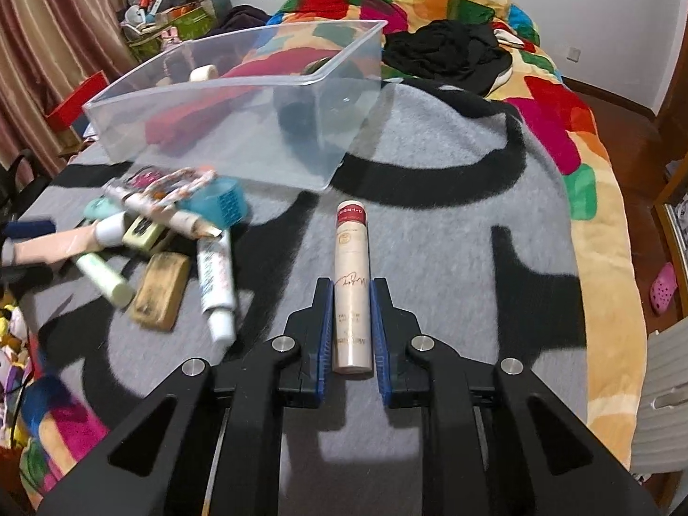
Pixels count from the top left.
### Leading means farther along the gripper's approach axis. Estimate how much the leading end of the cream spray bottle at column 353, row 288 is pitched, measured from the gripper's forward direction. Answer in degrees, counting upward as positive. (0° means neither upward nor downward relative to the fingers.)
33

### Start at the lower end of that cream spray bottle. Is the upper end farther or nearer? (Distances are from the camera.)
Farther.

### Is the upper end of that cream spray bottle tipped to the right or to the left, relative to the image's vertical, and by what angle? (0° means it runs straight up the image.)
0°.

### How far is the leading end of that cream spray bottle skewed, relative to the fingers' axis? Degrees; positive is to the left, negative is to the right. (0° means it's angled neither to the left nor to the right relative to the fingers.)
-1

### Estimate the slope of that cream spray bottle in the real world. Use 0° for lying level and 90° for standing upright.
1°.

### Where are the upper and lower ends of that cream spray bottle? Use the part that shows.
column 353, row 200 and column 352, row 375

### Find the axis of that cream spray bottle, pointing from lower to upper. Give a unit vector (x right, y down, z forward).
x=0.02, y=-0.83, z=0.56

